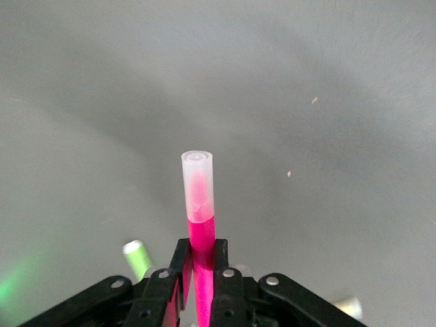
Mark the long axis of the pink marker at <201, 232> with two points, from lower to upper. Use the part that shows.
<206, 326> and <197, 151>

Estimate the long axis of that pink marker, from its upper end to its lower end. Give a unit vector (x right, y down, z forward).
(0.02, 0.95, 0.33)

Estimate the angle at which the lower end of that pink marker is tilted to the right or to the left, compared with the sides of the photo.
right by 3°

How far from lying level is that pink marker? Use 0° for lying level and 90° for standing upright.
10°

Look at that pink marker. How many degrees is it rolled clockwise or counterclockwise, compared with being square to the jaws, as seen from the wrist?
0°

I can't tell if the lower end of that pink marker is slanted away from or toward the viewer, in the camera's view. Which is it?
away

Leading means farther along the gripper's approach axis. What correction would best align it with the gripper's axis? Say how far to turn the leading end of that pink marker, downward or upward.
turn it up by 75°

